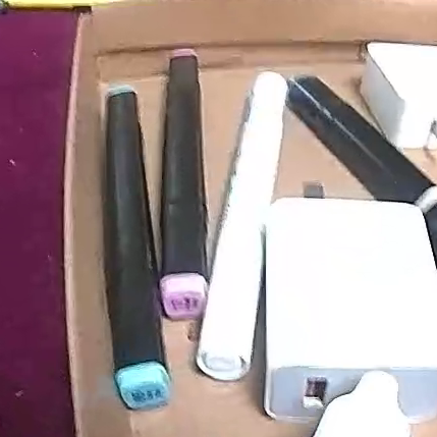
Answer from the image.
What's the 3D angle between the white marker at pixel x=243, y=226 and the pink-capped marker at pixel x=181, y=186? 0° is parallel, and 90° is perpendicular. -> 12 degrees
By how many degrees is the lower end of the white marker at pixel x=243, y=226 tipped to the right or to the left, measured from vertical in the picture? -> Left by 10 degrees
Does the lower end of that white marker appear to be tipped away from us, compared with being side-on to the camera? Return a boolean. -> False
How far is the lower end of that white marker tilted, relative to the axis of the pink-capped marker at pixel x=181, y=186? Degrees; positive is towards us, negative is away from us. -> 0
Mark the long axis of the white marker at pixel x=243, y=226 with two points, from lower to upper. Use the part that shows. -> x=216, y=381 and x=273, y=72
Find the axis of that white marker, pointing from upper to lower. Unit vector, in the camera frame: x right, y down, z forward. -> (-0.15, 0.66, -0.74)
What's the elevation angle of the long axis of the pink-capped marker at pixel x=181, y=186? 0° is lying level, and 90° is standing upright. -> 0 degrees
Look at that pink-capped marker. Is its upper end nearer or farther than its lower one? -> Farther
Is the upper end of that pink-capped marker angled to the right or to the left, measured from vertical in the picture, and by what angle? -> Left by 1 degree
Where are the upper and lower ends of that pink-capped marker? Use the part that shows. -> x=182, y=53 and x=185, y=319
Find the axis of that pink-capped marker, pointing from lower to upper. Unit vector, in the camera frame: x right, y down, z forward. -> (-0.06, -0.66, 0.75)
